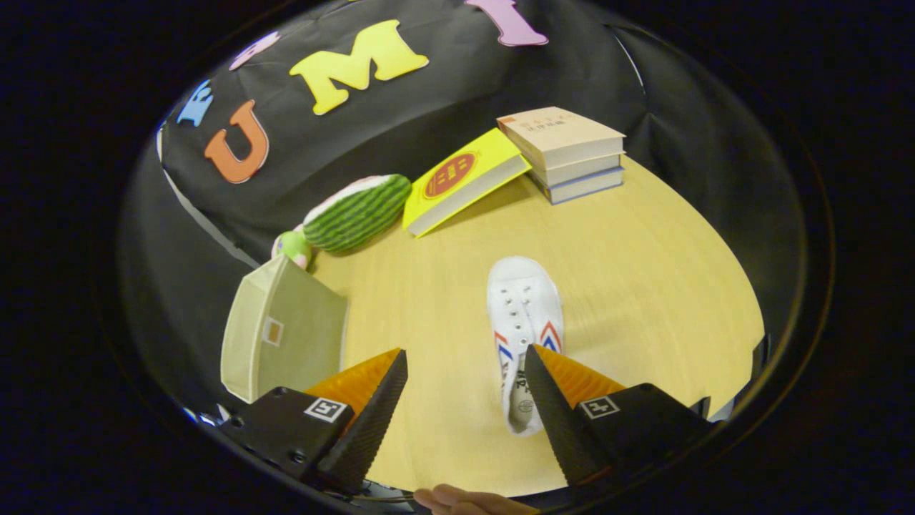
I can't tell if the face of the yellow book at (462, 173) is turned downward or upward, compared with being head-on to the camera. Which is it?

Up.

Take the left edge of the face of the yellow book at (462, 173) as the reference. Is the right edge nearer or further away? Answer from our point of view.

Nearer.

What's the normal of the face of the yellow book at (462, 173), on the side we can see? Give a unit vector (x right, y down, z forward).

[-0.63, -0.43, -0.64]

